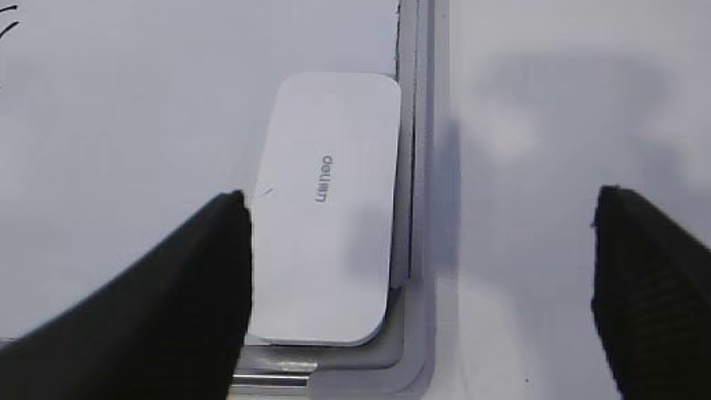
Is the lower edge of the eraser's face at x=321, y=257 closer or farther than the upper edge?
Closer
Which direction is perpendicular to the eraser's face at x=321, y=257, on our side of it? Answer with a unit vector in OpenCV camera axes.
(-0.03, -0.43, -0.90)
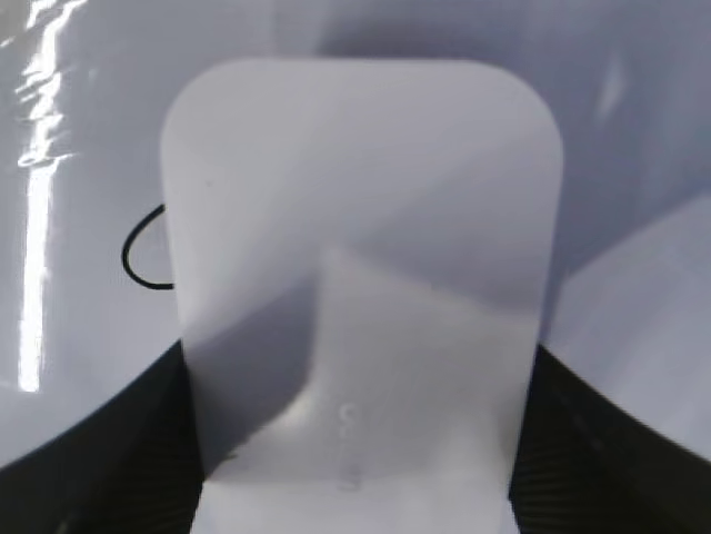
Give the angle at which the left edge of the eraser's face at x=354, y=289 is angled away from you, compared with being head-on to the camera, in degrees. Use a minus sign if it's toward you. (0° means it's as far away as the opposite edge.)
1
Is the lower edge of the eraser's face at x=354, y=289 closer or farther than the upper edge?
Farther
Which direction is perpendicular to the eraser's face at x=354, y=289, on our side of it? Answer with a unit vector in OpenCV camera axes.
(-0.02, 0.39, -0.92)
